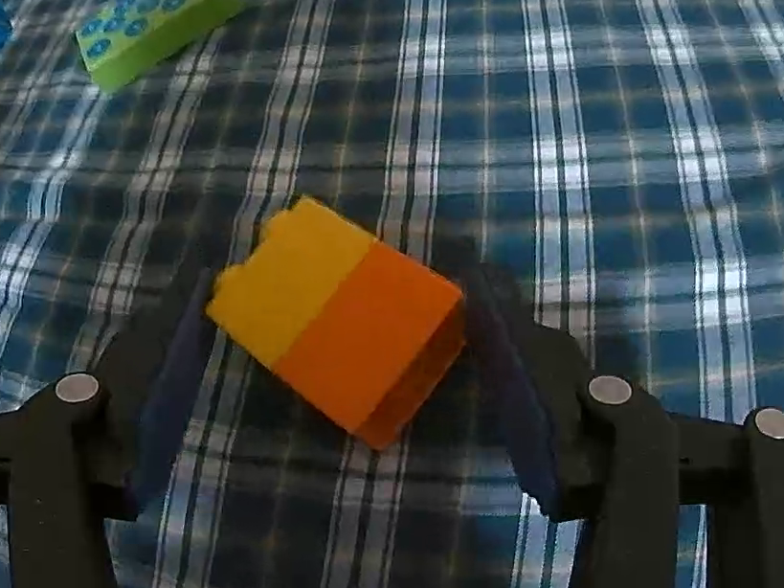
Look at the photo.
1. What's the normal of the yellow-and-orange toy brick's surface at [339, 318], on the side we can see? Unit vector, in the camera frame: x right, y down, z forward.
(-0.09, -0.32, -0.94)
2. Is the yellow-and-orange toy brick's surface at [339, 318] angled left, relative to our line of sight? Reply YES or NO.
YES
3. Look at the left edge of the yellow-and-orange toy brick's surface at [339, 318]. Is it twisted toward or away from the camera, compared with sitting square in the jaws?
Away from the camera.
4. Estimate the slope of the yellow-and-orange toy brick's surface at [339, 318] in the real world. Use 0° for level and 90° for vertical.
4 degrees.
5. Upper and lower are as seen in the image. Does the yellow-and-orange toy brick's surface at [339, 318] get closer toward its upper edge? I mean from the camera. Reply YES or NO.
NO
